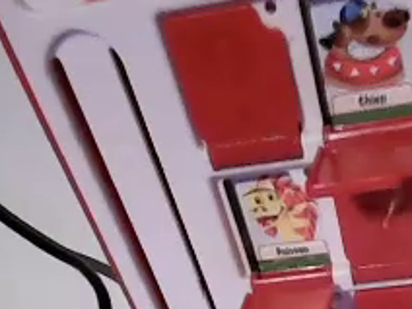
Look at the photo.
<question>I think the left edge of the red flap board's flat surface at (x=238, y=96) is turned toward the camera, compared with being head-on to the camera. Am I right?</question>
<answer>No.</answer>
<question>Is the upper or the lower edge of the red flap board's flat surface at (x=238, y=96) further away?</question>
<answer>The lower edge.</answer>
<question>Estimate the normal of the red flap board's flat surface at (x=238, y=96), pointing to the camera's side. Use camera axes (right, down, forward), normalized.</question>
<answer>[-0.22, 0.34, -0.91]</answer>
